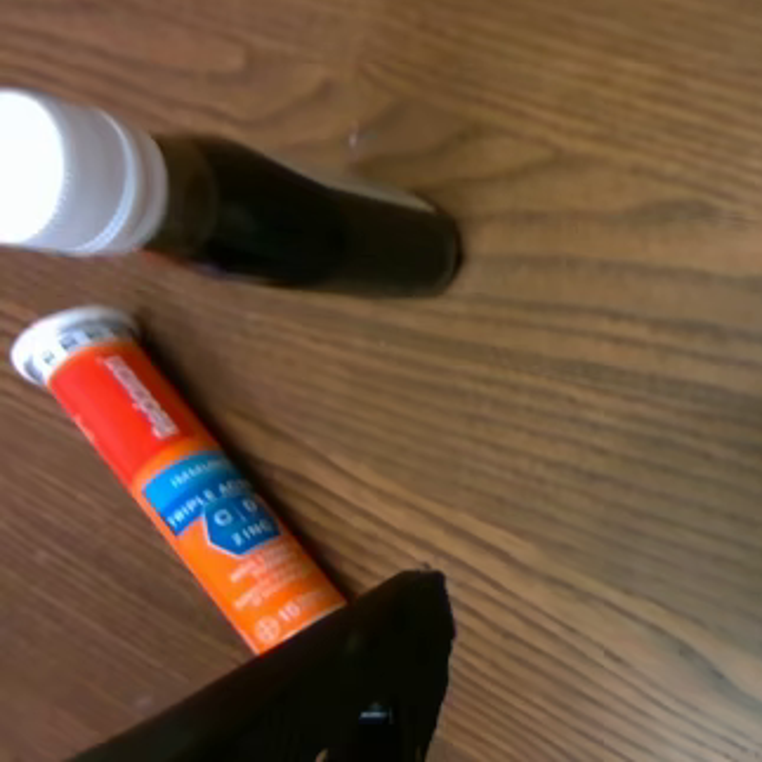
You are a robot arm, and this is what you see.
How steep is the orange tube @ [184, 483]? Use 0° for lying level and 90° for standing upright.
1 deg.
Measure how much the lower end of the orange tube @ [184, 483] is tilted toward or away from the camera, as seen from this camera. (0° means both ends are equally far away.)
Toward by 27 deg.
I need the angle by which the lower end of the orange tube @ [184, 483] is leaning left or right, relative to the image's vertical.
Right by 37 deg.
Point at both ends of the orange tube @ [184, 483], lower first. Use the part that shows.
[300, 636] and [55, 315]
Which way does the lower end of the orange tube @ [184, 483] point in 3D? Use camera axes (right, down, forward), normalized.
(0.56, 0.72, -0.42)
